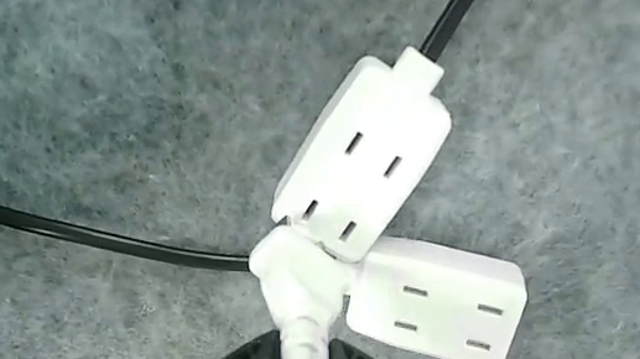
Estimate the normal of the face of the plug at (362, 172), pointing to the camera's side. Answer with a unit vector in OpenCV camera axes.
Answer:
[-0.06, 0.30, -0.95]
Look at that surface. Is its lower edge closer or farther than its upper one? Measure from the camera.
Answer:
farther
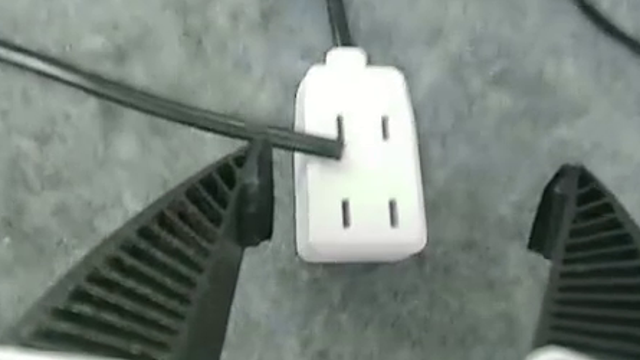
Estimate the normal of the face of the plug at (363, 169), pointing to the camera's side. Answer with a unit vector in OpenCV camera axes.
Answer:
[0.11, -0.19, -0.98]
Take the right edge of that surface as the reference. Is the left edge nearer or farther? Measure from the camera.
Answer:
nearer
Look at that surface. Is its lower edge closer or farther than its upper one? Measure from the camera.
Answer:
closer
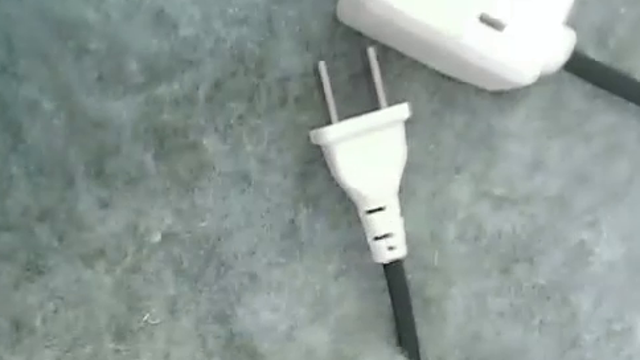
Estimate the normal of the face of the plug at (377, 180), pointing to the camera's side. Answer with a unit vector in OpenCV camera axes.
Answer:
[0.26, 0.14, -0.96]
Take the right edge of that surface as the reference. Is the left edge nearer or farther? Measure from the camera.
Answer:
nearer
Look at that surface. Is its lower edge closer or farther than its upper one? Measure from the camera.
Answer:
farther
